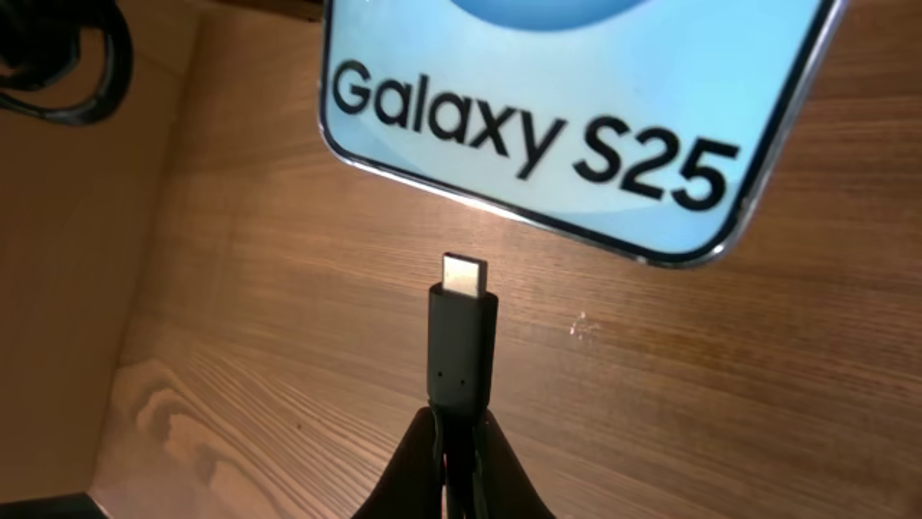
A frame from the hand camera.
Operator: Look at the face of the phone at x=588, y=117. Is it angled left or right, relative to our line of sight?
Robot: left
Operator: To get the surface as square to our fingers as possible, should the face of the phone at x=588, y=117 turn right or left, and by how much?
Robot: turn it 26° right
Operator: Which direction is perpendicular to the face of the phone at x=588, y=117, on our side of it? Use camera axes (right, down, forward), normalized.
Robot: x=-0.43, y=0.19, z=-0.88
